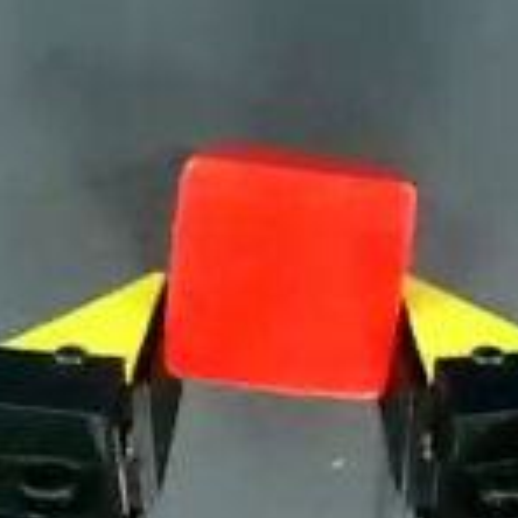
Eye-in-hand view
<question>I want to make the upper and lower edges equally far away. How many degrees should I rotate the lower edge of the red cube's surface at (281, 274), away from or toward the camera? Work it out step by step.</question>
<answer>Normal (right, down, forward): [-0.02, 0.28, -0.96]
Result: turn it 18 degrees toward the camera</answer>
